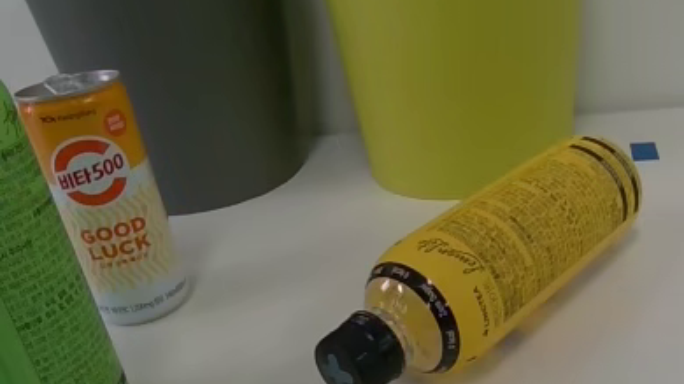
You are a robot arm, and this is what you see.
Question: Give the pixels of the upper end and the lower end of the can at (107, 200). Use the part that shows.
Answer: (68, 72) and (145, 320)

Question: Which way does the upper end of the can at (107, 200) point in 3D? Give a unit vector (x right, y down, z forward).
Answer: [-0.13, -0.93, -0.35]

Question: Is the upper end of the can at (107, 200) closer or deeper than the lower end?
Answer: Closer

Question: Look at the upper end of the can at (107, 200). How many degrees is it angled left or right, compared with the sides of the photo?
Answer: 17 degrees left

